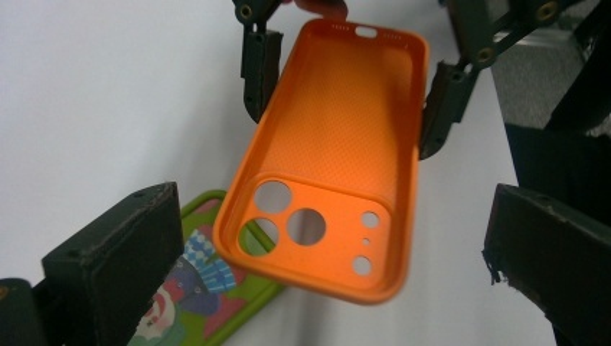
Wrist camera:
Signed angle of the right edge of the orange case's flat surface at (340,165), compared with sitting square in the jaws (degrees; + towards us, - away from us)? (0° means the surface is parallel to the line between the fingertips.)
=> -1
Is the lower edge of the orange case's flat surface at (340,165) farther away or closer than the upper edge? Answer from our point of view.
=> closer
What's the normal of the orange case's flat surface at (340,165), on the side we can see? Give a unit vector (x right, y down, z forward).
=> (0.01, -0.47, -0.88)
